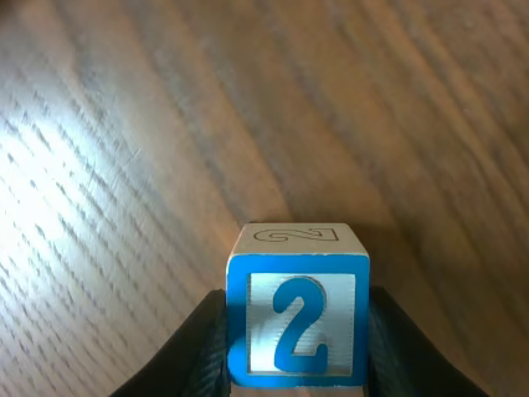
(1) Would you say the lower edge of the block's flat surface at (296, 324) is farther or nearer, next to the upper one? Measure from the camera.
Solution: Farther
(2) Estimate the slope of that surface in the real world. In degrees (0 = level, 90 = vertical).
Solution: 3°
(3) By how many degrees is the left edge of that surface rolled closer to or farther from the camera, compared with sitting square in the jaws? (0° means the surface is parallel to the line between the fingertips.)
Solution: 1° closer
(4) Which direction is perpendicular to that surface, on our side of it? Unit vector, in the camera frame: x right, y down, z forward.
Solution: [-0.06, 0.09, -0.99]
